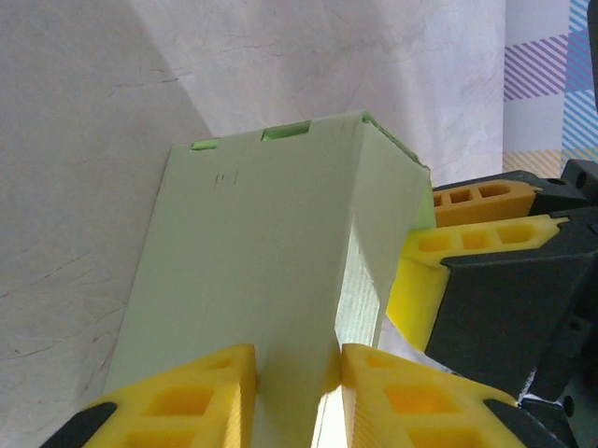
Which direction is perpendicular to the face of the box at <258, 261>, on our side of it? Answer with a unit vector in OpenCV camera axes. (-0.63, -0.21, -0.74)
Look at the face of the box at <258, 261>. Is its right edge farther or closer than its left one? closer
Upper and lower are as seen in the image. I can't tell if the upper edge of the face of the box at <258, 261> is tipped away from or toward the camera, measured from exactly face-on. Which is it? away
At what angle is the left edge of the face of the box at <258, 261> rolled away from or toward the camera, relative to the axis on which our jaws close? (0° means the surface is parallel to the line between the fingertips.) away by 40°
